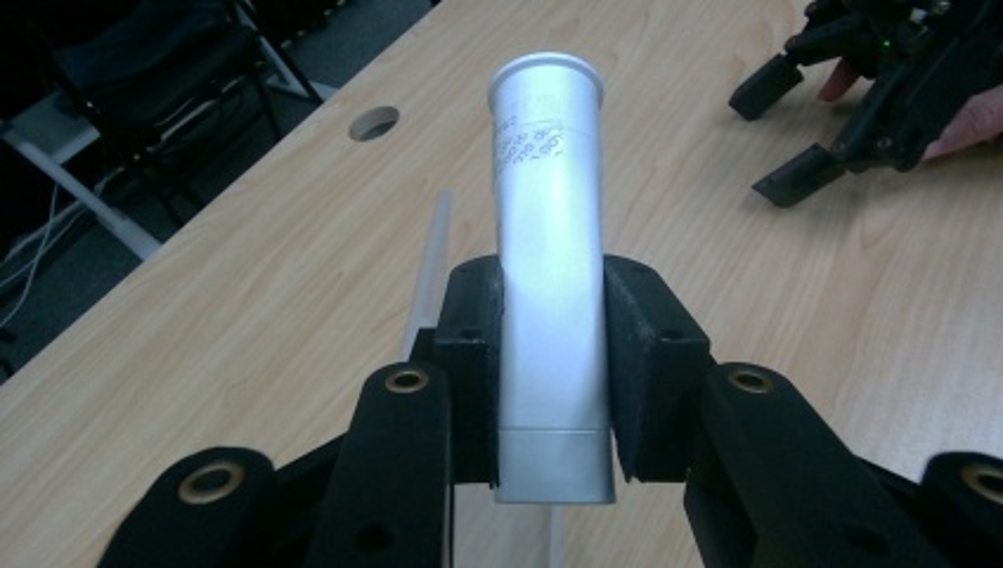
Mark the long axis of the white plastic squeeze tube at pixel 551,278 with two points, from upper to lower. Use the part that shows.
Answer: 544,52 and 558,502
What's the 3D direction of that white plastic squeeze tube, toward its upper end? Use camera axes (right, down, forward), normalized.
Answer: [0.00, -0.95, 0.31]
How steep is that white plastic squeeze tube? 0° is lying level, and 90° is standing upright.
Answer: 18°
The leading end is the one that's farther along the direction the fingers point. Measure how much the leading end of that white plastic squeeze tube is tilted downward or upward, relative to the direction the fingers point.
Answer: 54° up
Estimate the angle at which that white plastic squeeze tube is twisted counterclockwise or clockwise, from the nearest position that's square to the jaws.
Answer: 0°
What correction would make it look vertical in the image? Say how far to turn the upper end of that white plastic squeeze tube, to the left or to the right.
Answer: turn it 2° right
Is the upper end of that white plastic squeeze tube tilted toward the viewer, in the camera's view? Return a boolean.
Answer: false
